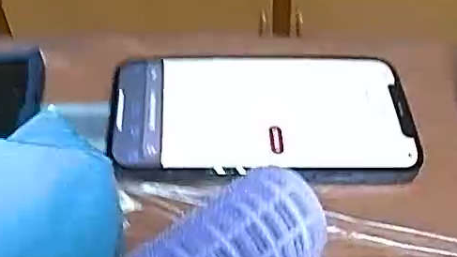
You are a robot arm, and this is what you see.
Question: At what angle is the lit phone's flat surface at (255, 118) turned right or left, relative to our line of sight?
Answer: right by 6°

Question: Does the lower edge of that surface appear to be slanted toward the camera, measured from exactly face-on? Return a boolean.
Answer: true

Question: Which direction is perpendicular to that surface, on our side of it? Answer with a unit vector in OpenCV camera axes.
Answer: (0.04, -0.66, -0.75)

